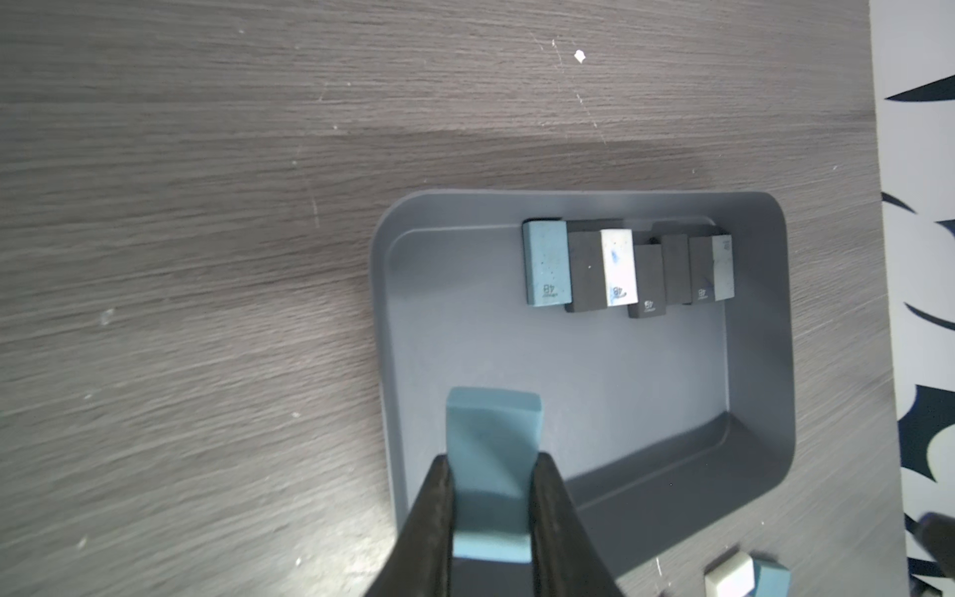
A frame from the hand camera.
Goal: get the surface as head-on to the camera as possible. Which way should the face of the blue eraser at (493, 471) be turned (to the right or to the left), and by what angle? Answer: 0°
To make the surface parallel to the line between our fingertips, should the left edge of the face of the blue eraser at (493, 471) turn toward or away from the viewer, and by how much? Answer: Turn it toward the viewer by 1°
